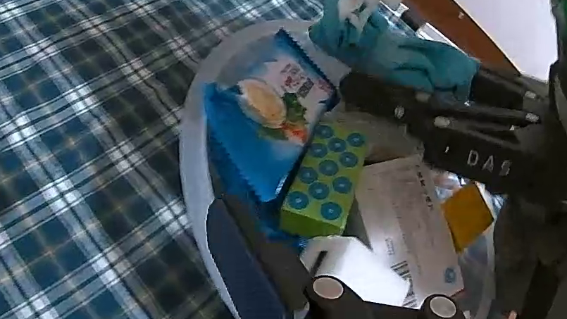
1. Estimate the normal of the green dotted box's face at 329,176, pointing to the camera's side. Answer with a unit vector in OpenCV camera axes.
(0.11, -0.69, -0.72)
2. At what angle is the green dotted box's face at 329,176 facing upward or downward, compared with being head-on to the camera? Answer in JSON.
{"direction": "up", "degrees": 42}
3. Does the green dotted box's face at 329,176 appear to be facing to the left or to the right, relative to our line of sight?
right
